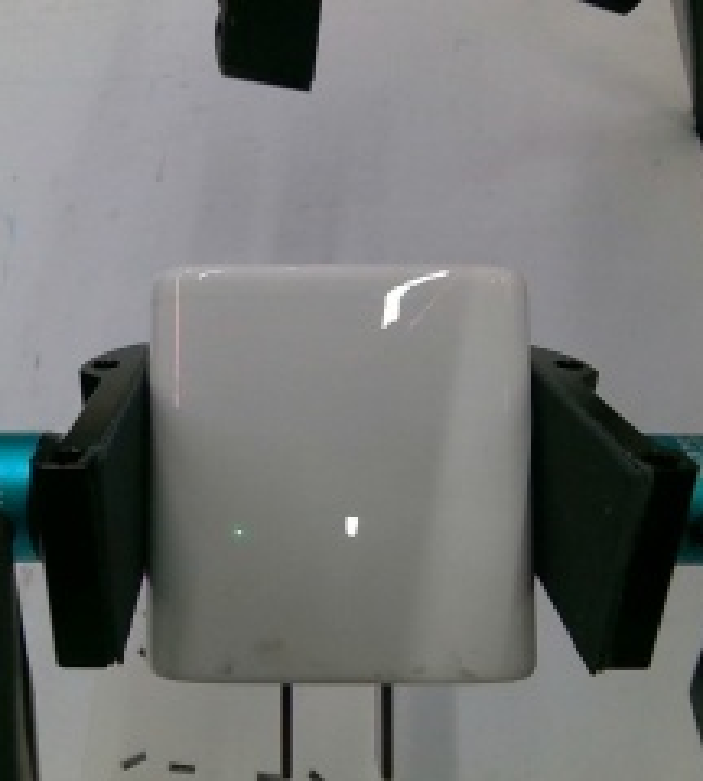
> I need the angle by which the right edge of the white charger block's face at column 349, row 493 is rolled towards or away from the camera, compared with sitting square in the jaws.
Towards by 1°
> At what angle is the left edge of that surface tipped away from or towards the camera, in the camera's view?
Towards by 6°
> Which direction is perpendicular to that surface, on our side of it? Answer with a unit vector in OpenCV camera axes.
[0.10, 0.01, -0.99]
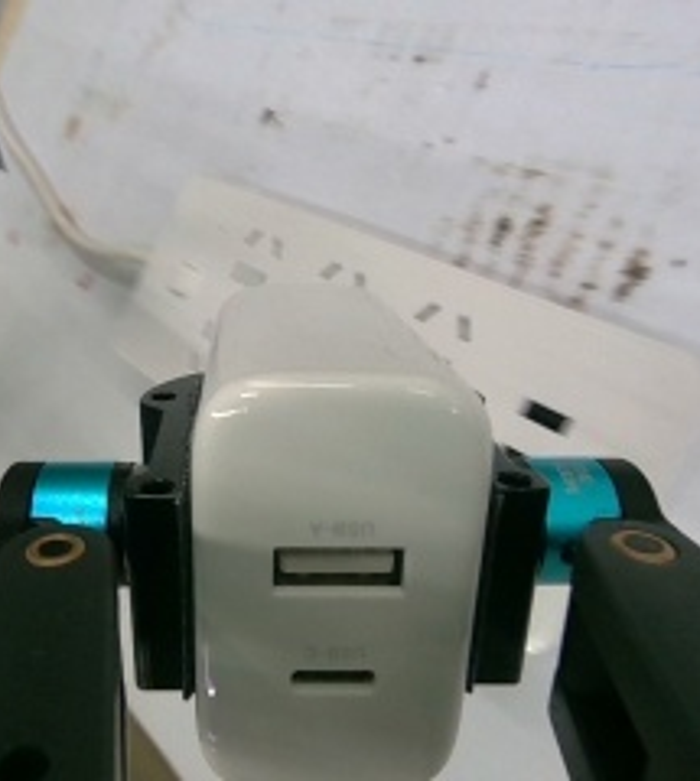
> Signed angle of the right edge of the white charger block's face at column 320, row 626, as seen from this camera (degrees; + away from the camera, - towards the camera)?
6
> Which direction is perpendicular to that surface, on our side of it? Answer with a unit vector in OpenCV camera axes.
[0.13, 0.29, -0.95]
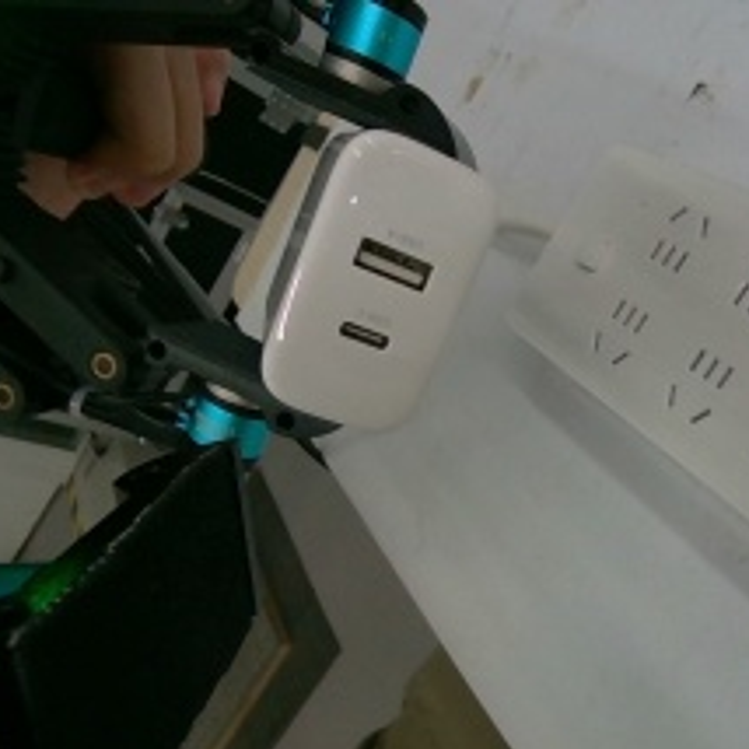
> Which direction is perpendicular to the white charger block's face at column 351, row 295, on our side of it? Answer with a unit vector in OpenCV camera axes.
[0.01, 0.24, -0.97]
